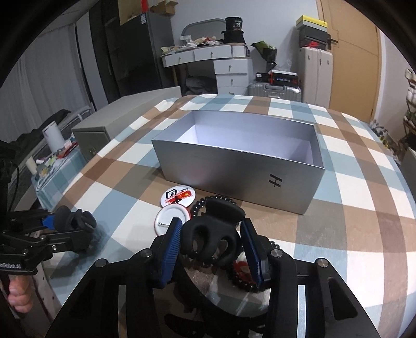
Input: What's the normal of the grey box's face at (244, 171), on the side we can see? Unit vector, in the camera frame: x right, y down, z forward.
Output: [-0.44, 0.60, -0.67]
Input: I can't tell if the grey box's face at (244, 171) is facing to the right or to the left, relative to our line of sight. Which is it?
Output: Left
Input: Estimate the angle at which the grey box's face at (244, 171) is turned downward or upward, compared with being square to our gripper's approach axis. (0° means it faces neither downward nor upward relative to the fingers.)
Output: Down by 31°
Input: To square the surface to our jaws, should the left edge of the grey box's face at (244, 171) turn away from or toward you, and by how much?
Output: Turn it toward me by 25°
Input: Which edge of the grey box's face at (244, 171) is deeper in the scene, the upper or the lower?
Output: Lower
